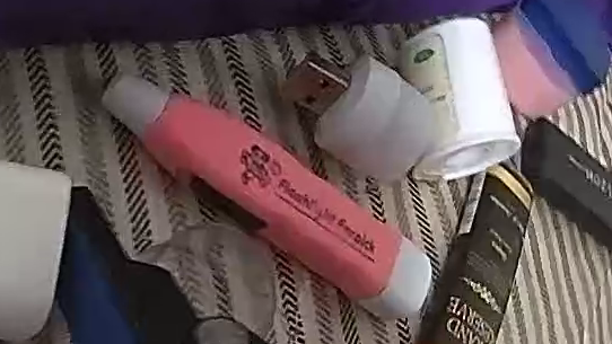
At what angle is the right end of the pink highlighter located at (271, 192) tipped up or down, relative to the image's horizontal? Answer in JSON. {"direction": "down", "degrees": 35}
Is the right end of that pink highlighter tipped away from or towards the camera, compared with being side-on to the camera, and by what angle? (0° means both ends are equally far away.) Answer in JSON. {"direction": "away", "degrees": 21}
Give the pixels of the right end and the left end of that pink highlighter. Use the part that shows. (426, 302) and (110, 83)
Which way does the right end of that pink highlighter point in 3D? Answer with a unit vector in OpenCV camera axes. [0.77, 0.52, 0.36]
